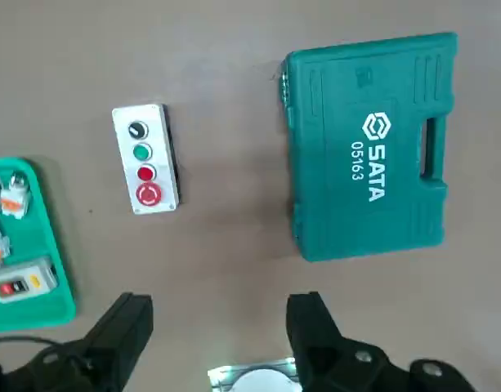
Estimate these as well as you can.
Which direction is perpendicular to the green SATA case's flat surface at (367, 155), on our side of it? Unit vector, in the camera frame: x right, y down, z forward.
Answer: (0.07, 0.28, -0.96)
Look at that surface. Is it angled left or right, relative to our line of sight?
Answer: right
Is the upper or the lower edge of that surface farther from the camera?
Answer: the lower edge
